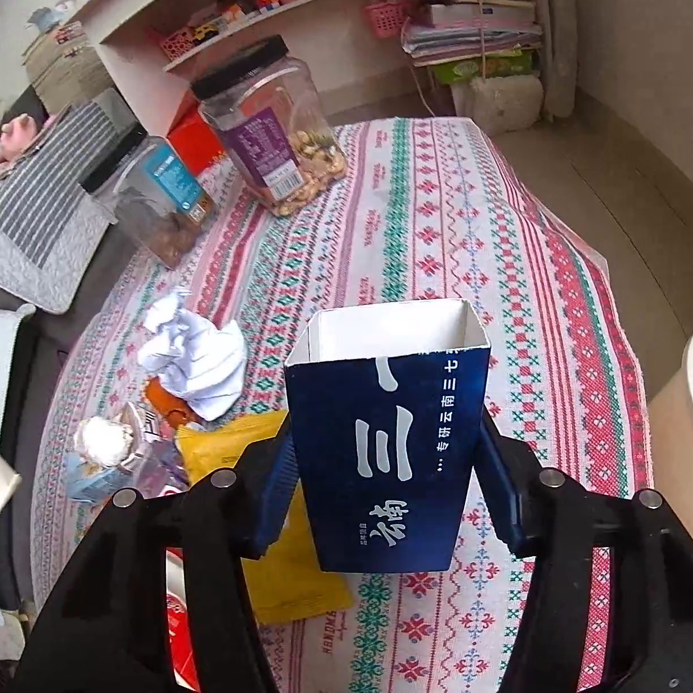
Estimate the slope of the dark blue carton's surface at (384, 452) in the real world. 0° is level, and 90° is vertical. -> 50 degrees
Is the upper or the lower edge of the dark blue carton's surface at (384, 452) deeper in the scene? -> lower
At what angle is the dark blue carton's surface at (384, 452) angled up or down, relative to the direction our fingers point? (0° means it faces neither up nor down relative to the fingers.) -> 2 degrees down
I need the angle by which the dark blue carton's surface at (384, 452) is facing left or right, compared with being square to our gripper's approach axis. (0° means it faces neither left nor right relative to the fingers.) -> 2 degrees right
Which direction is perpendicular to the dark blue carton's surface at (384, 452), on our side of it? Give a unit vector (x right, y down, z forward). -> (-0.08, 0.34, -0.94)
